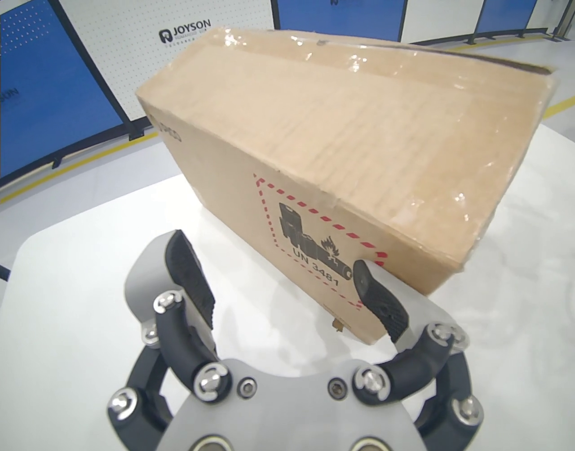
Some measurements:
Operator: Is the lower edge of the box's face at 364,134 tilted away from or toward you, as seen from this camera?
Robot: Toward.
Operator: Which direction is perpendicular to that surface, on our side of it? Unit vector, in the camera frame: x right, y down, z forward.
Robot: (-0.26, -0.45, -0.85)
